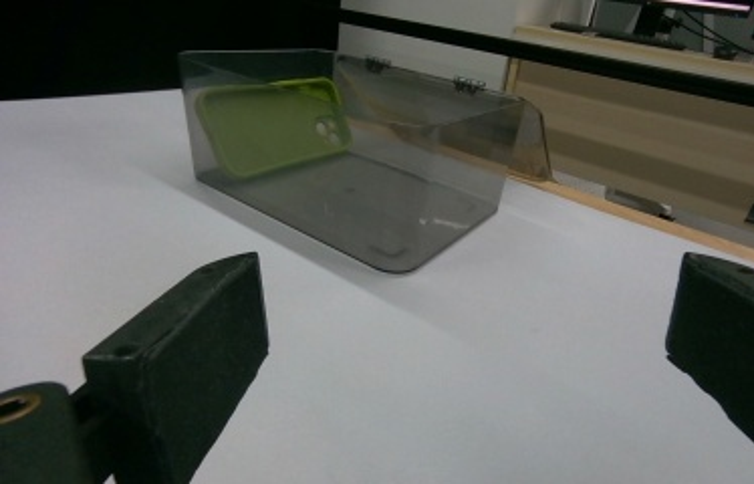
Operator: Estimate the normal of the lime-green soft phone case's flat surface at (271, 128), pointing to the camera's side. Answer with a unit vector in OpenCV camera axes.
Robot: x=-0.62, y=0.35, z=-0.70
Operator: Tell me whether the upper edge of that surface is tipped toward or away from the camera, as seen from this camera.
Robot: toward the camera
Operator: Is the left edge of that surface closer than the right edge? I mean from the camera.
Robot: no
